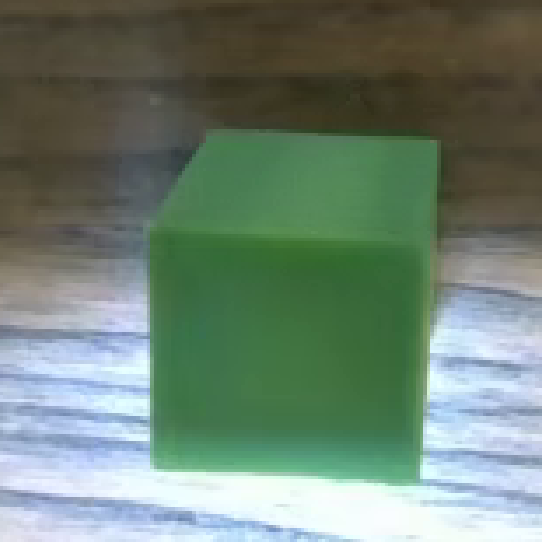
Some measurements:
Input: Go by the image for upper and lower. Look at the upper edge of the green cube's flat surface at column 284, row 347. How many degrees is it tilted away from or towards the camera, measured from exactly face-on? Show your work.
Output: Normal (right, down, forward): x=-0.15, y=0.40, z=-0.90
Result: towards by 27 degrees
